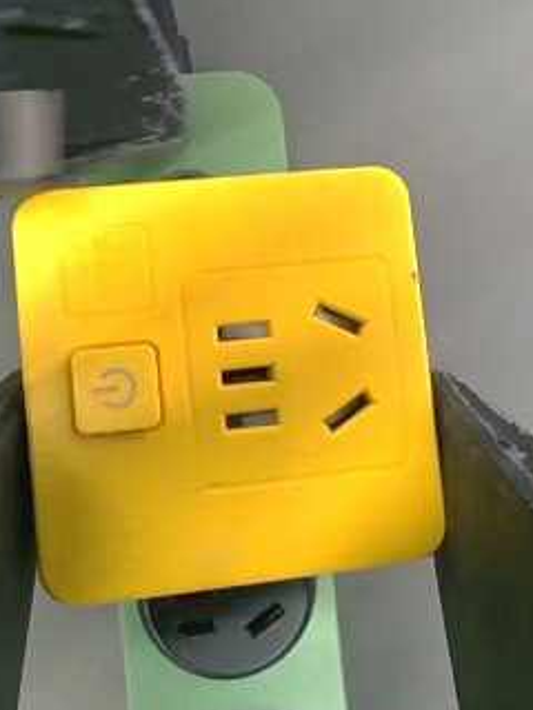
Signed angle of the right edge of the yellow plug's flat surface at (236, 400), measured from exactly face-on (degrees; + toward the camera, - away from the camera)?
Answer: -4
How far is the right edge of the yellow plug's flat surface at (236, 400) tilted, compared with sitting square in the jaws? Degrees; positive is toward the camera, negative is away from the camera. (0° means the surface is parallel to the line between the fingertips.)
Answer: -5
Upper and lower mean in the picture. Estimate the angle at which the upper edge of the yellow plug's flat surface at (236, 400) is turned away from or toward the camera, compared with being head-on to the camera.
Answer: 3 degrees toward
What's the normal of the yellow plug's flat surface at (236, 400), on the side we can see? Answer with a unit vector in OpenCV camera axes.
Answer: (0.10, 0.00, -1.00)
